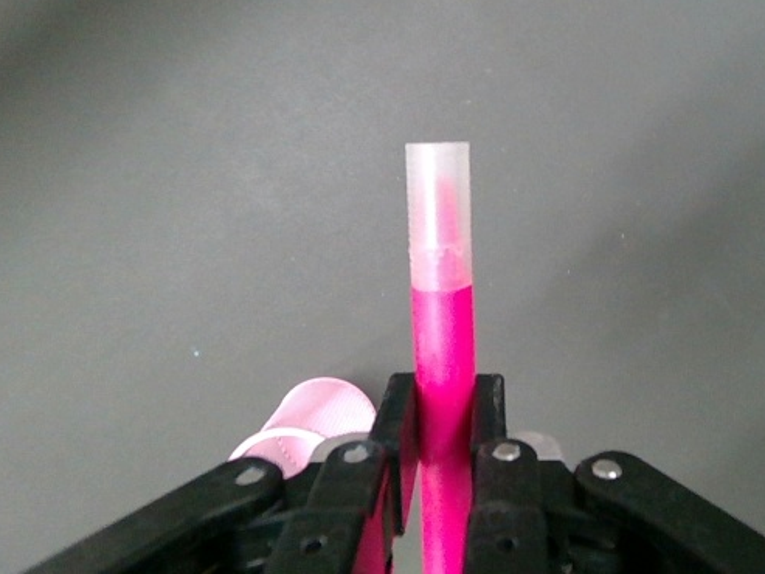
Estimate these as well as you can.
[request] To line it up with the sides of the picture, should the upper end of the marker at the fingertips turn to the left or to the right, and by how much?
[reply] Turn it to the right by 2°.
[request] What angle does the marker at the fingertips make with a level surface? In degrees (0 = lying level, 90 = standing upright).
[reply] 4°.
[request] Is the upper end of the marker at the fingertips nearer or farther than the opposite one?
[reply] Nearer.
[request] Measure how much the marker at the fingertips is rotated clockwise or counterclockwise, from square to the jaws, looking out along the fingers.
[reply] 0°.
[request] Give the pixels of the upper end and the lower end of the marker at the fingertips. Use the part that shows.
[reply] x=437, y=143 and x=451, y=573
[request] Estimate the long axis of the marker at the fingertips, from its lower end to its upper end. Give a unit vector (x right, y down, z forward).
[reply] [-0.05, -0.98, -0.17]
